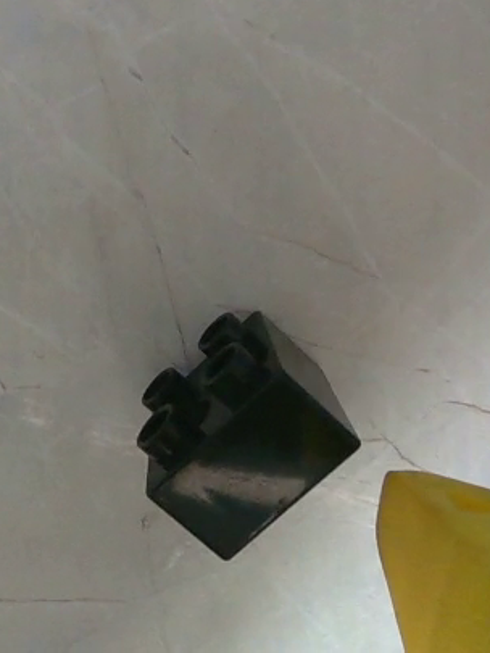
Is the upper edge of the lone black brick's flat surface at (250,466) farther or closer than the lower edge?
Closer.

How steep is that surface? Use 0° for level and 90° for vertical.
4°.

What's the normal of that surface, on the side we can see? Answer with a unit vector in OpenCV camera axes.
[0.07, 0.28, -0.96]

